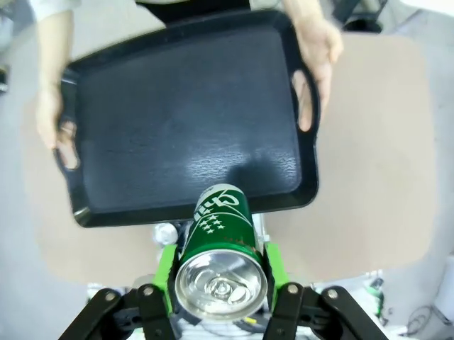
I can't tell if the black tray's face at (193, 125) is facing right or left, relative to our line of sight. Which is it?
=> Left.
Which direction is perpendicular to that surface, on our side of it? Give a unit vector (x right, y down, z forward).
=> [-0.15, 0.11, -0.98]
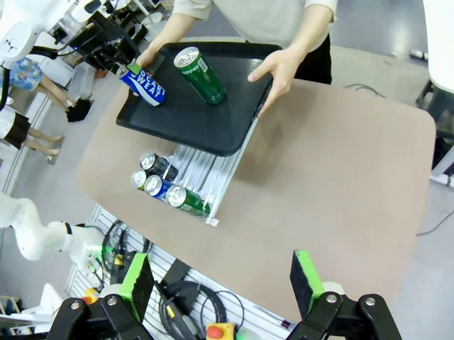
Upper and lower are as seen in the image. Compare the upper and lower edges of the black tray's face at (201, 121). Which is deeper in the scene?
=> Upper.
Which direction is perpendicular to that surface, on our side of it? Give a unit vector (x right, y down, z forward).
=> [-0.39, -0.32, -0.86]
